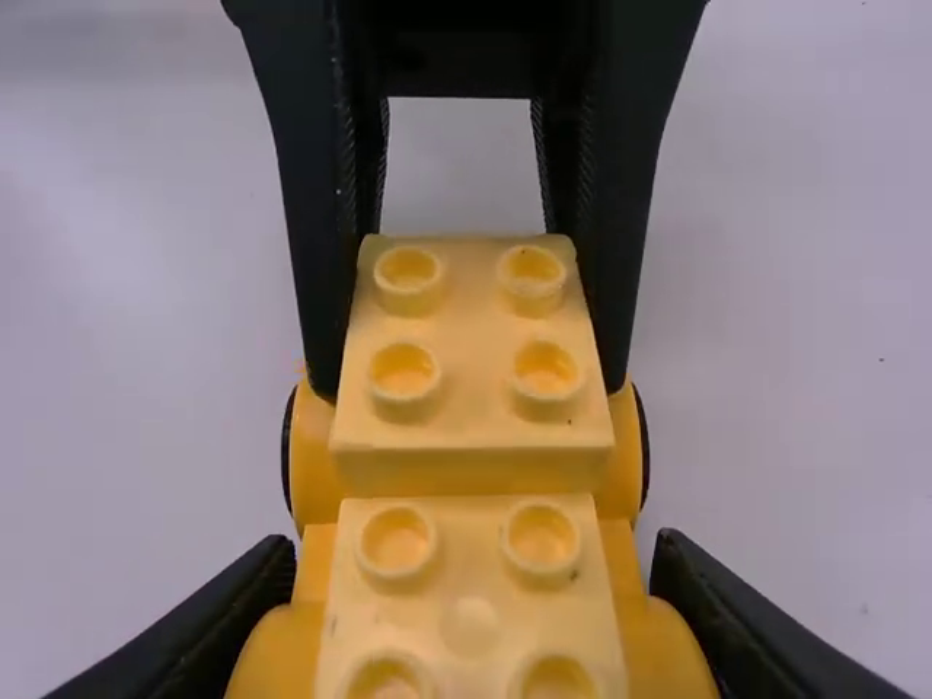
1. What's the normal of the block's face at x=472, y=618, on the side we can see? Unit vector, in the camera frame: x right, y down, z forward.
(-0.04, -0.69, -0.72)
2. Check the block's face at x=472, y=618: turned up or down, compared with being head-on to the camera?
Up.
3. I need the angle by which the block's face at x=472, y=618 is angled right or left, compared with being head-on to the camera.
Left by 2°.
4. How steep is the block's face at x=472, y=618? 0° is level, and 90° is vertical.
2°.
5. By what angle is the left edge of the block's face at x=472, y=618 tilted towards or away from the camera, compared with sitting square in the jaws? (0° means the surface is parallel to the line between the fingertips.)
Away by 1°.
